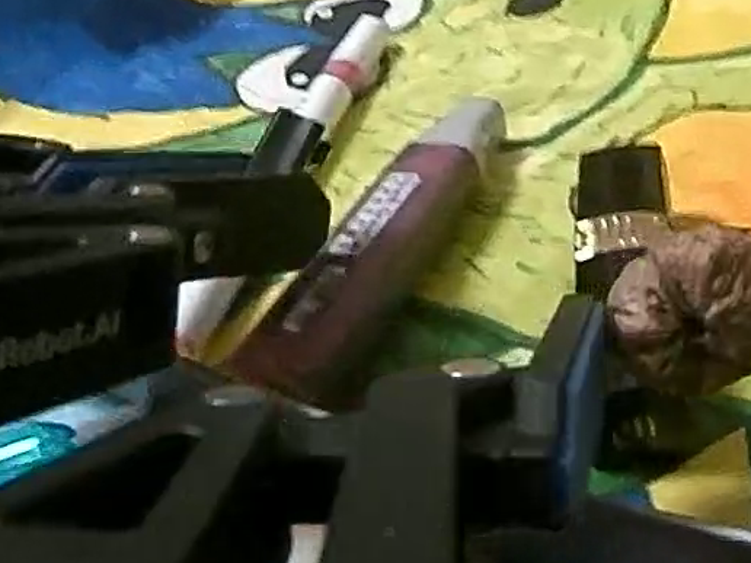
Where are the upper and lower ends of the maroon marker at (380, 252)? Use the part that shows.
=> (492, 99) and (272, 407)
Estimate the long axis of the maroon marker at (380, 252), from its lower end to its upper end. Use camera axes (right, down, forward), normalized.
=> [0.43, -0.61, 0.66]
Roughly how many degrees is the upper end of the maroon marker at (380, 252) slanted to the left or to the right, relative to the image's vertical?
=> Right by 36 deg
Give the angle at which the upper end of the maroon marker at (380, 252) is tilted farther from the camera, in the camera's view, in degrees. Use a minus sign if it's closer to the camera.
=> 44
